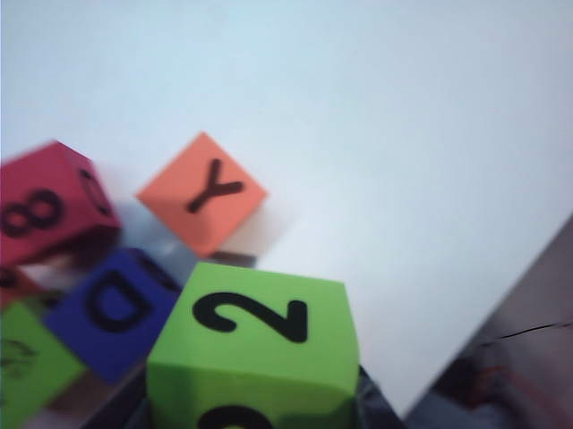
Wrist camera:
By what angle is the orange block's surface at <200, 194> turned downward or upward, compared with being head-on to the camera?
Up by 7 degrees
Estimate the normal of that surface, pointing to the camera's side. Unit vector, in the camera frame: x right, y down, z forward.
(0.13, -0.08, -0.99)
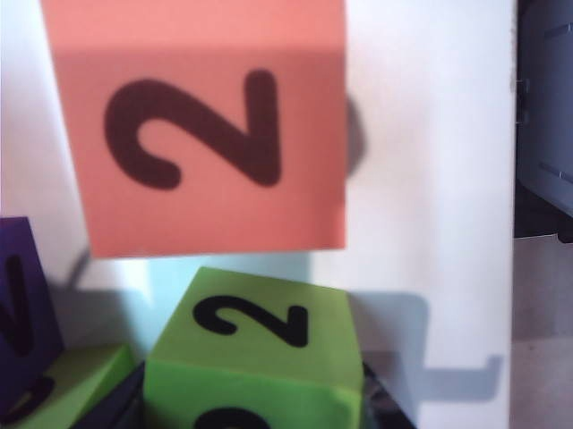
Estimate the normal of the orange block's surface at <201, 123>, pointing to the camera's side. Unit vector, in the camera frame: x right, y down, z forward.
(-0.02, 0.29, -0.96)
